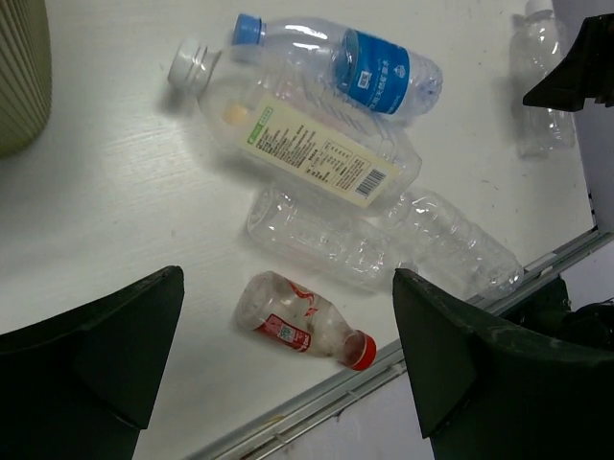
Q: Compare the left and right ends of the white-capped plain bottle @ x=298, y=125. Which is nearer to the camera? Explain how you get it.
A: Ends: left x=177, y=54; right x=408, y=190
Axis, right to left (right, down, forward): (-0.85, -0.42, -0.33)
Result: left
